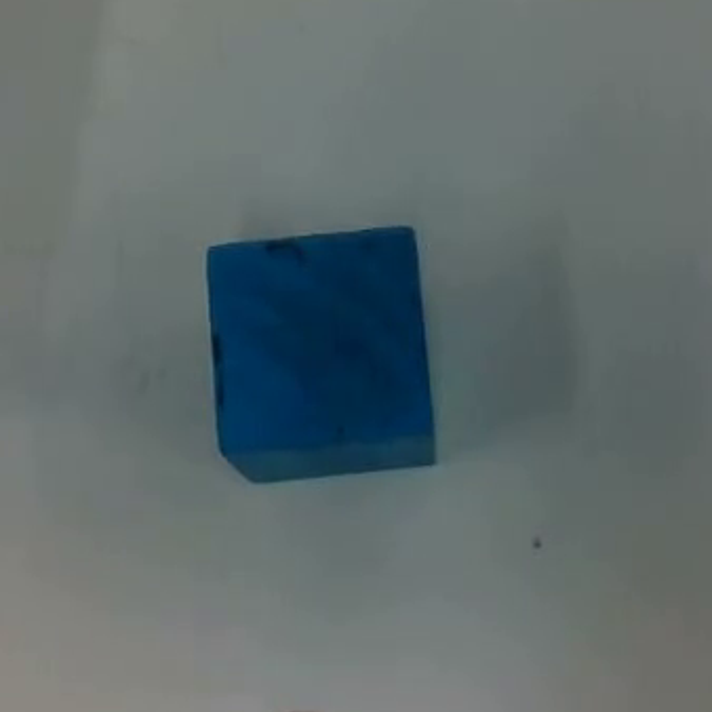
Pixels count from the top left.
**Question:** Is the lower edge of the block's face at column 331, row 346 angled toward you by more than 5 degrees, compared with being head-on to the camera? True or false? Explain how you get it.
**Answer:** Normal (right, down, forward): x=-0.07, y=-0.26, z=-0.96
Result: True

